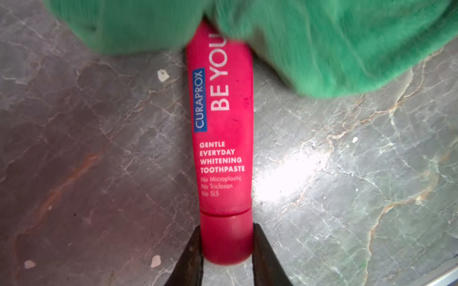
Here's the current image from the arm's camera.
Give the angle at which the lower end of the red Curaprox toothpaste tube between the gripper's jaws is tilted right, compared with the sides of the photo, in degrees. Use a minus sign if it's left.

3

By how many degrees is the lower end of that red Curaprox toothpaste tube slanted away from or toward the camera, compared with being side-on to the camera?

6 deg toward the camera.

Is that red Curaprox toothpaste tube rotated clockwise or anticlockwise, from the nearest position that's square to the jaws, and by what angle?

3 deg anticlockwise.

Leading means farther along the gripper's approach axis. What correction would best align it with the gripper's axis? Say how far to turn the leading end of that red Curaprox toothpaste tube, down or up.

Turn it 59 deg down.

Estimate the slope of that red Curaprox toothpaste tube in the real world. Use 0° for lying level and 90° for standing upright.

9 deg.

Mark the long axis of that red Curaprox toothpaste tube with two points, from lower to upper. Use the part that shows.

(229, 264) and (218, 20)

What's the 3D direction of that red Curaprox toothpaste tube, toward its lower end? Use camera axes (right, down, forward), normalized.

(0.05, 1.00, -0.07)

